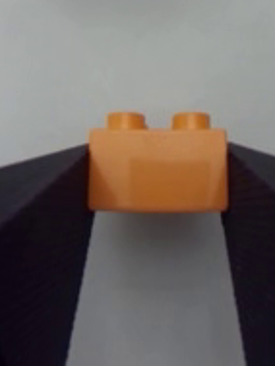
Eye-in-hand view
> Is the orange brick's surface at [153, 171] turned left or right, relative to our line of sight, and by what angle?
1° left
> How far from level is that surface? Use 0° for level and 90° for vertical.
5°
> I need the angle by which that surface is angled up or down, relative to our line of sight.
5° down
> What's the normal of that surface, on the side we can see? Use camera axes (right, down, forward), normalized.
[-0.06, 0.11, -0.99]
